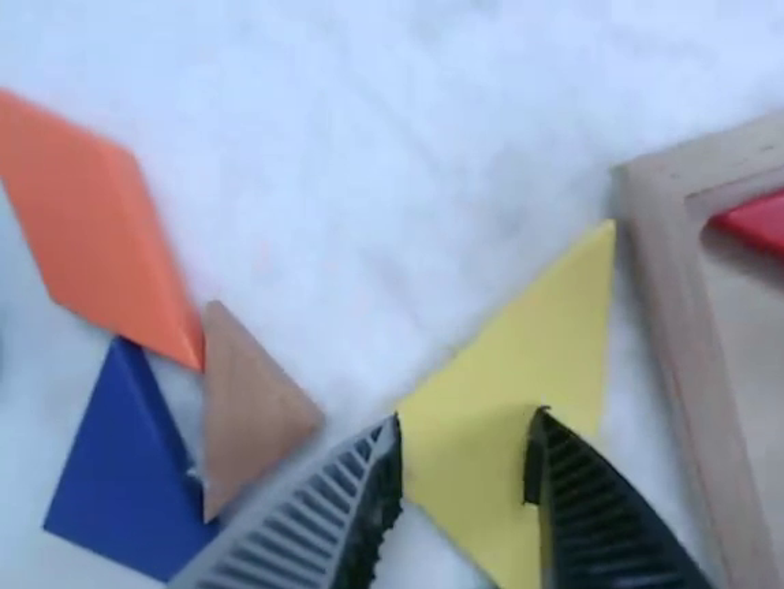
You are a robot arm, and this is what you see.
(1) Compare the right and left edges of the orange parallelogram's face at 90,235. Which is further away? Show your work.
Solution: Normal (right, down, forward): [-0.11, 0.11, -0.99]
Result: left
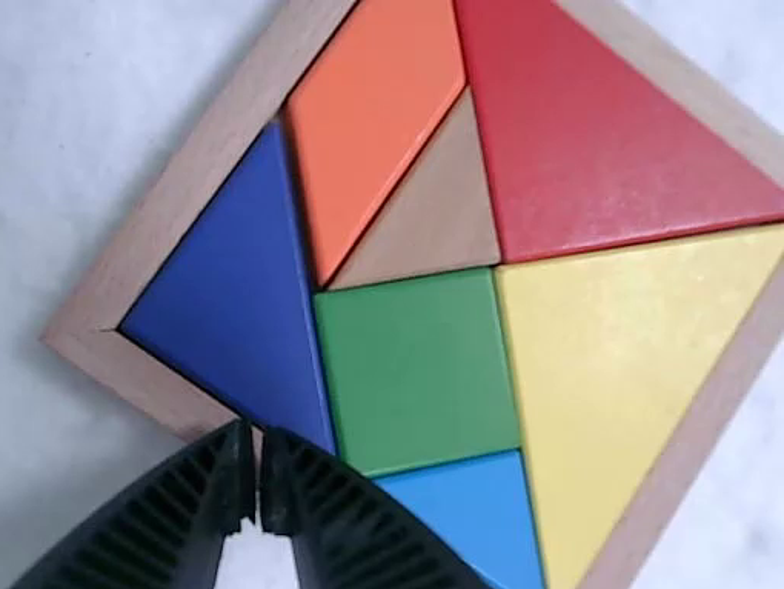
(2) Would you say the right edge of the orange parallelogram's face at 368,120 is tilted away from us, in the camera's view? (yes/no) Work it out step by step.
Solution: Normal (right, down, forward): [0.22, -0.16, -0.96]
Result: yes
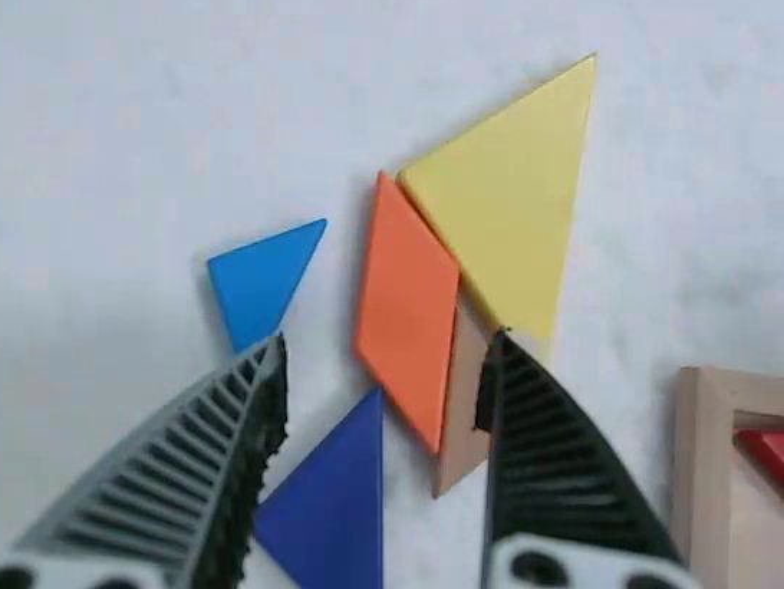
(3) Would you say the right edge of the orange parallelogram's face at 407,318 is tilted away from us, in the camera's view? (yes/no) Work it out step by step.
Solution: Normal (right, down, forward): [0.13, -0.11, -0.99]
Result: yes
